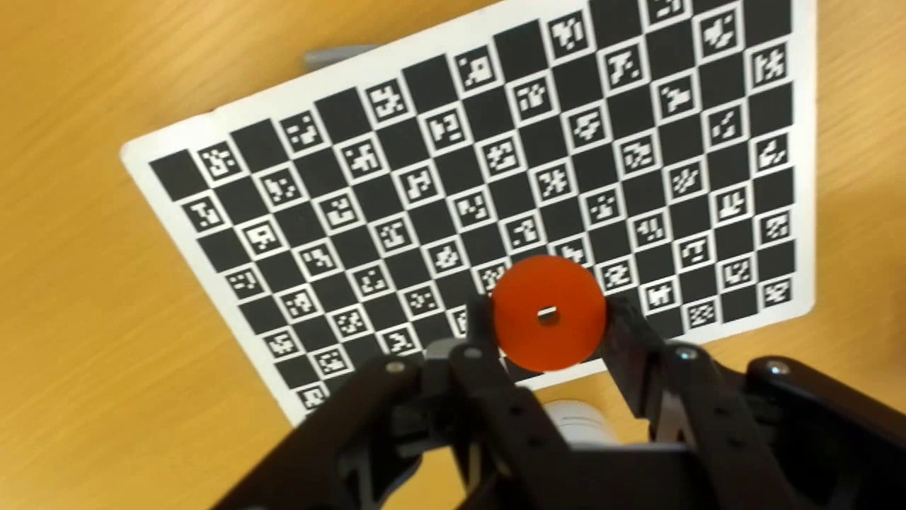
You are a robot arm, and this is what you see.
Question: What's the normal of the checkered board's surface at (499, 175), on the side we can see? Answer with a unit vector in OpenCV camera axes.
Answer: [0.04, 0.46, -0.89]

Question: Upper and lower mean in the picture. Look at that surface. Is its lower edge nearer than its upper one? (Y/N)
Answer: N

